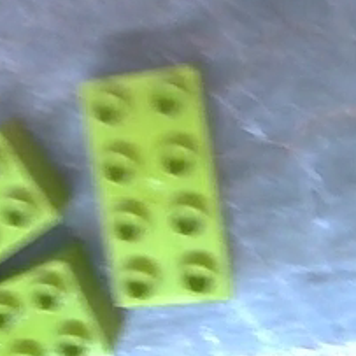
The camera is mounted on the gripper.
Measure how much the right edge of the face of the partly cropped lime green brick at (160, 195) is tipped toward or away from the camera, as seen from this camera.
8 deg toward

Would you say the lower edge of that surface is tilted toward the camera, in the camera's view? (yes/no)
no

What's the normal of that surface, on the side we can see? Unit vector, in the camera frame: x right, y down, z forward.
(-0.12, 0.21, -0.97)

